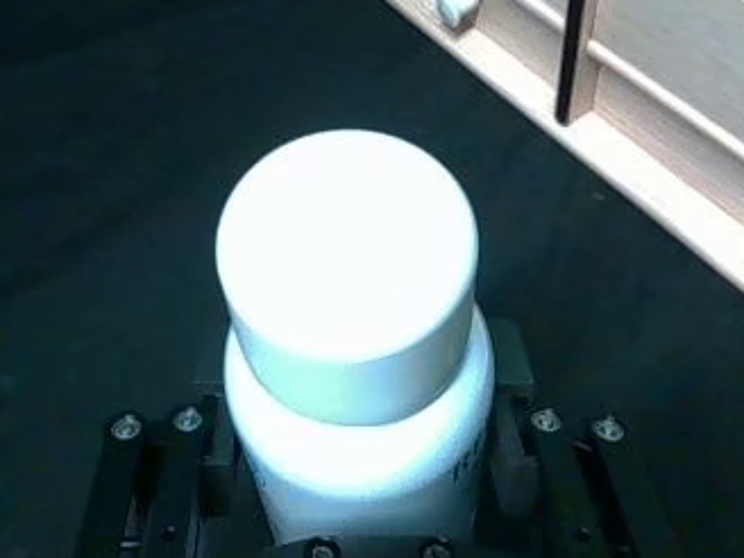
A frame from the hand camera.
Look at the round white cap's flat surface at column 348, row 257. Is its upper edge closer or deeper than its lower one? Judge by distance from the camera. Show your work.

Normal (right, down, forward): (-0.08, -0.40, -0.91)
Result: Deeper.

